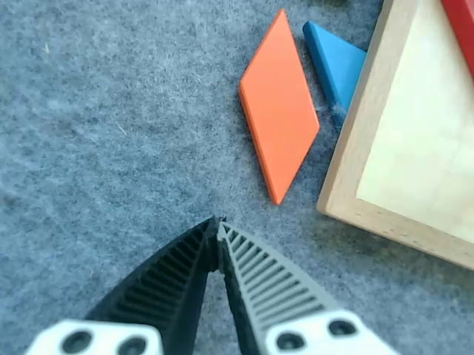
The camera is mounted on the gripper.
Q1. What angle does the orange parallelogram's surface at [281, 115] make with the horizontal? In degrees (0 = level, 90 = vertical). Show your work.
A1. Normal (right, down, forward): [0.11, -0.03, -0.99]
Up: [0.10, -0.03, -0.99]
Result: 0 deg

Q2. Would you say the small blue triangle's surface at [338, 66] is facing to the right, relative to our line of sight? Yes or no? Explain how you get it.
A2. Normal (right, down, forward): [0.17, -0.02, -0.98]
Result: Yes

